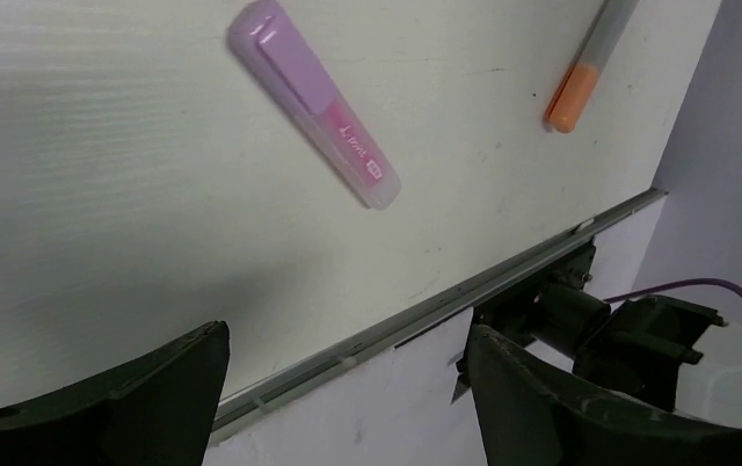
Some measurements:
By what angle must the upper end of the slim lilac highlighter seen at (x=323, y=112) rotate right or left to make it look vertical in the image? Turn it right by 37°.
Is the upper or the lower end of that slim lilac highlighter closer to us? The upper end.
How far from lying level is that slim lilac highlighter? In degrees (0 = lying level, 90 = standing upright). 2°.
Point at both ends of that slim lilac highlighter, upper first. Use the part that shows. (x=244, y=8) and (x=391, y=202)
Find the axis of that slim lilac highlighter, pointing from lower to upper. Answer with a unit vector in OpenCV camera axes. (-0.45, -0.50, -0.74)
